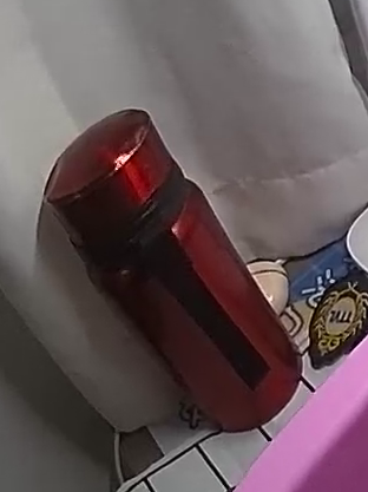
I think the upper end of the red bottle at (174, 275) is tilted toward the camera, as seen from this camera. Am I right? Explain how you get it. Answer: Ends: upper (88, 127); lower (274, 416)
Axis, lower to upper (right, down, forward): [-0.50, -0.75, -0.43]
Result: yes
